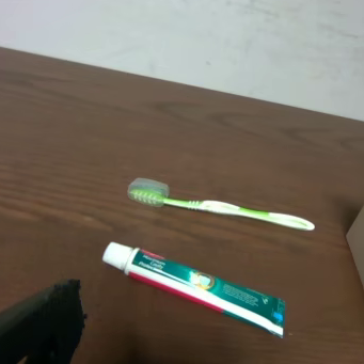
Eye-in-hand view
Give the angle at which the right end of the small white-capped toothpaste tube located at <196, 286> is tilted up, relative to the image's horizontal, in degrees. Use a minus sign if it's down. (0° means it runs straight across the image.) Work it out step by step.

Ends: right <286, 321>; left <105, 251>
Result: -21

